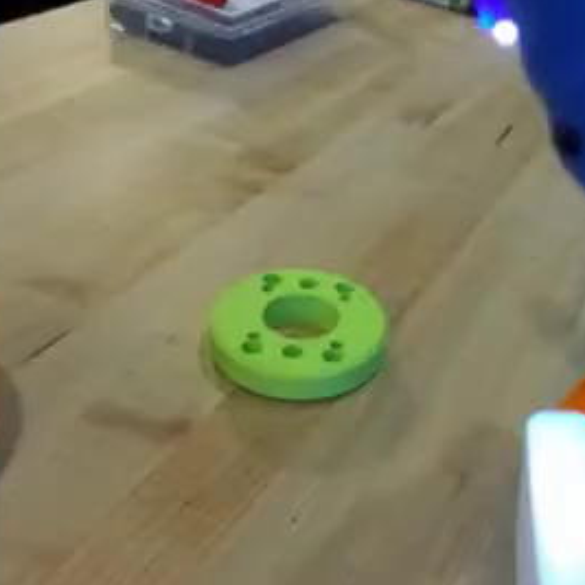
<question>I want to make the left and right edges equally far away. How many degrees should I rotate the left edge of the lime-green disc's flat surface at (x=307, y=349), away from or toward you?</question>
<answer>turn it 3 deg away from me</answer>
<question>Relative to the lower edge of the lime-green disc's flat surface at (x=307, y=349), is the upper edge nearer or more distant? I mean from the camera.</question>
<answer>more distant</answer>
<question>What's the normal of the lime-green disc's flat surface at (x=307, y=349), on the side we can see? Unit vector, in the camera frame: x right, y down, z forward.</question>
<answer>x=0.03, y=-0.80, z=-0.60</answer>
